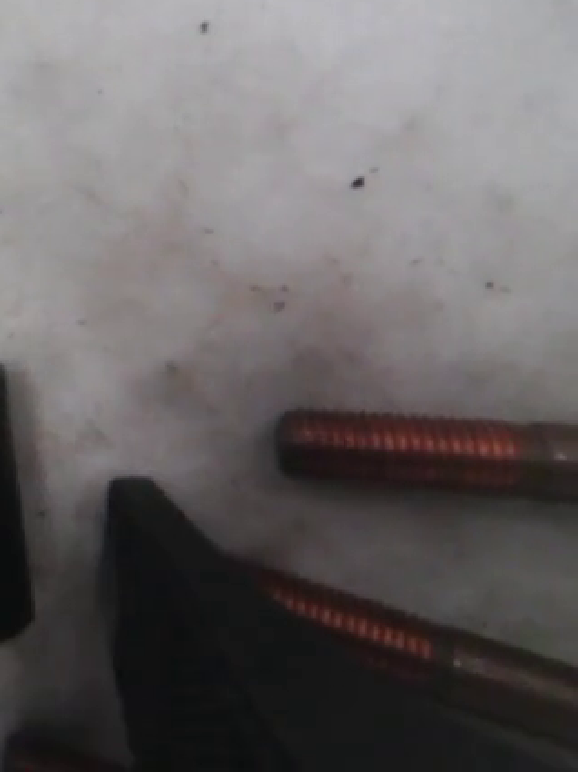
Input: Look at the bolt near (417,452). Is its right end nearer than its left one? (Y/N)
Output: N
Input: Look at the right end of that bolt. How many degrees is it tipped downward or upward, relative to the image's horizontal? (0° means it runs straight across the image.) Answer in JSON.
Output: {"direction": "down", "degrees": 5}
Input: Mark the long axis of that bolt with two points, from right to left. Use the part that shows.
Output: (577,465) and (276,440)
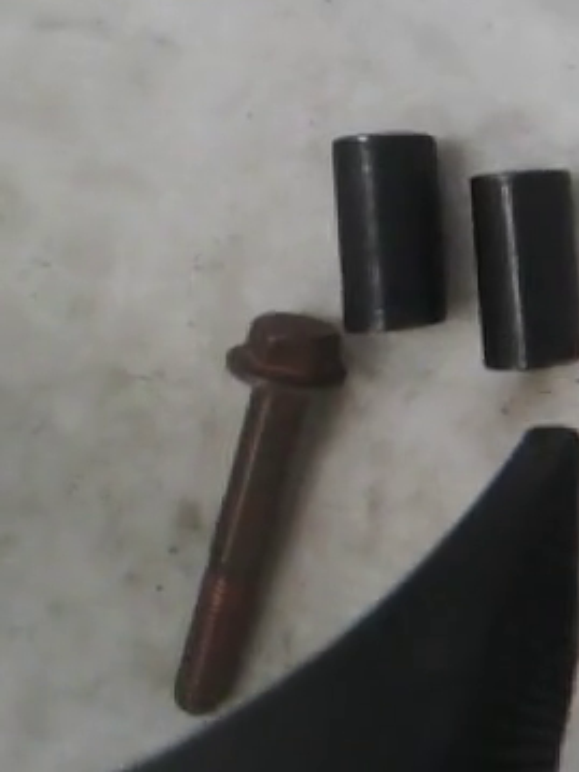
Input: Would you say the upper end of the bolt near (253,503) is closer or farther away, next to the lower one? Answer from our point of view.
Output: Closer
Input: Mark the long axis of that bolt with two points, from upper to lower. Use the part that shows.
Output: (301,315) and (201,713)
